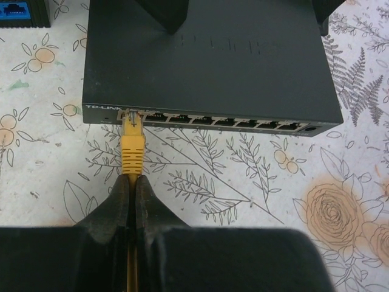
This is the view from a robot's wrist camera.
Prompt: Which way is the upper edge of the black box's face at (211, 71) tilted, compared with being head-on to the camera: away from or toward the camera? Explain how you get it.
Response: Normal (right, down, forward): (0.34, -0.30, -0.89)
Result: Away from the camera.

